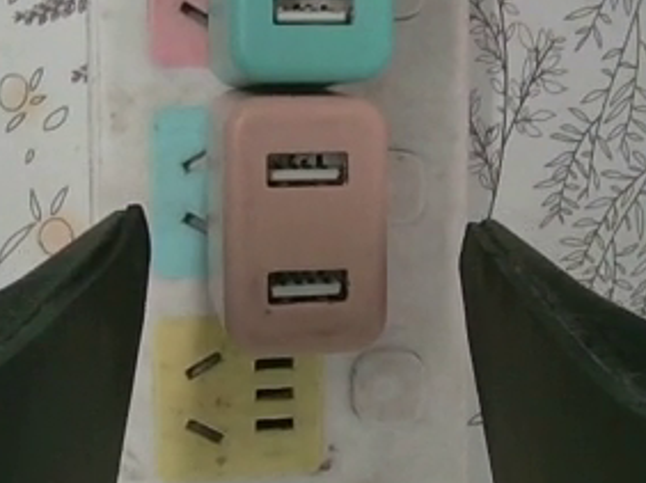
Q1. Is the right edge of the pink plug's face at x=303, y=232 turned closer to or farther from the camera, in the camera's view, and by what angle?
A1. 8° farther

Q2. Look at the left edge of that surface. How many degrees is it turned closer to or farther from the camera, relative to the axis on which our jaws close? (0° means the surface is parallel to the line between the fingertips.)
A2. 9° closer

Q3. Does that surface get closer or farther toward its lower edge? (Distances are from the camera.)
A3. Farther

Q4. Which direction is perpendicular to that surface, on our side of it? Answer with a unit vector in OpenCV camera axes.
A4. [0.16, 0.18, -0.97]

